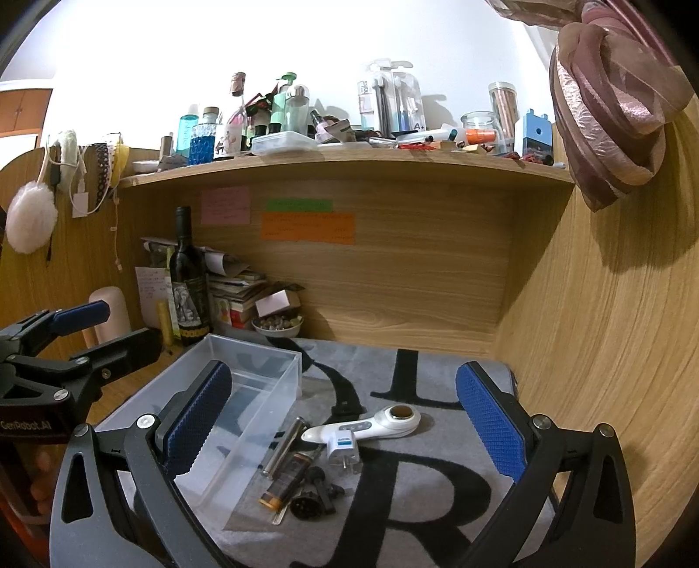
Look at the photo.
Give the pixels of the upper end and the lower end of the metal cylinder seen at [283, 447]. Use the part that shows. [302, 417] and [265, 476]
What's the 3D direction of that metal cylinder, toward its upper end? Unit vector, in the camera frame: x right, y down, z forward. (0.27, -0.30, 0.92)
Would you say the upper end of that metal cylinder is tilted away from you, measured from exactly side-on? Yes
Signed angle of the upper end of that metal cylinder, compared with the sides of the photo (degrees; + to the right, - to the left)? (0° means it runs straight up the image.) 32
